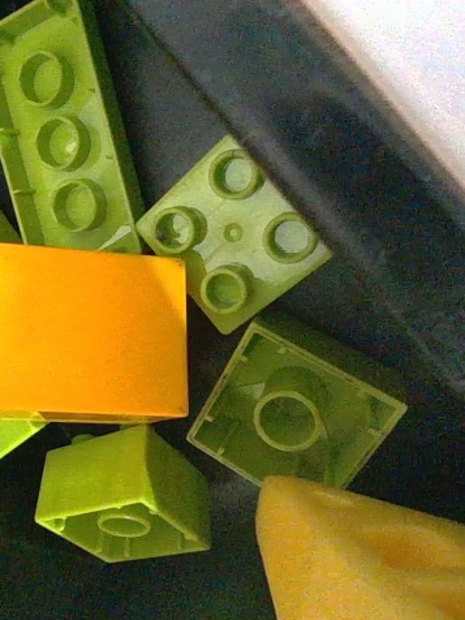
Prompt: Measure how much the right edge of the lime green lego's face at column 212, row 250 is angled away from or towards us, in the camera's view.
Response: towards by 18 degrees

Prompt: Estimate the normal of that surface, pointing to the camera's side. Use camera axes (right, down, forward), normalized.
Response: x=-0.28, y=0.27, z=-0.92

